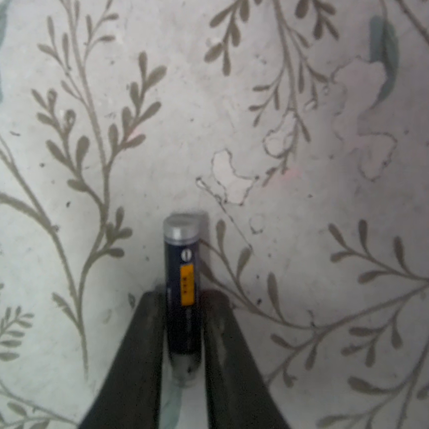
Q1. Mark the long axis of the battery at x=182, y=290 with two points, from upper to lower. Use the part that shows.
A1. x=179, y=213 and x=185, y=382

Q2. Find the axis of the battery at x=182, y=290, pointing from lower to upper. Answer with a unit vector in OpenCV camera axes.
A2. (-0.01, -0.92, -0.38)

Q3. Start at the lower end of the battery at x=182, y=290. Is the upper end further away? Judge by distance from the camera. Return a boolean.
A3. false

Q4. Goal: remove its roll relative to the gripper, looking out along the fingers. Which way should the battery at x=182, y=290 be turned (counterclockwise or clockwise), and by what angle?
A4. turn it clockwise by 2°

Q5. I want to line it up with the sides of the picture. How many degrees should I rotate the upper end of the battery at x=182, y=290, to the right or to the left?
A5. turn it to the right by 2°

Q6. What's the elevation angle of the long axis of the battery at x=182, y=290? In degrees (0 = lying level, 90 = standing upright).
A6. 2°

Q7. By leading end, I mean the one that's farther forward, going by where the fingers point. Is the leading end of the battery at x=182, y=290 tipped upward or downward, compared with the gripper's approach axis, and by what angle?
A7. upward by 71°

